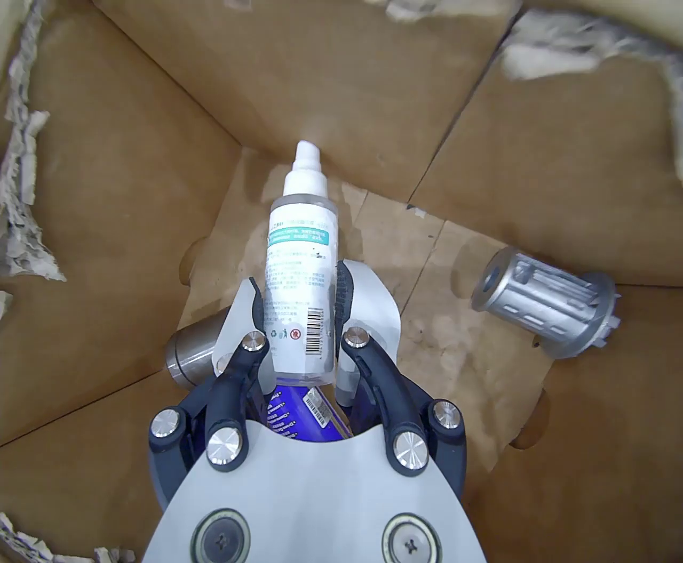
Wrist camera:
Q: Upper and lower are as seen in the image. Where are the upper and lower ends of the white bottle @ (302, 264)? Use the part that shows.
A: (306, 141) and (297, 386)
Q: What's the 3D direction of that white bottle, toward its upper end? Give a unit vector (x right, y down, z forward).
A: [-0.01, -0.95, 0.31]
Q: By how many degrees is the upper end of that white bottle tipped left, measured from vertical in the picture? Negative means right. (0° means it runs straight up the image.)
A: -2
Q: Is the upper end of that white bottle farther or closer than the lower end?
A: Farther
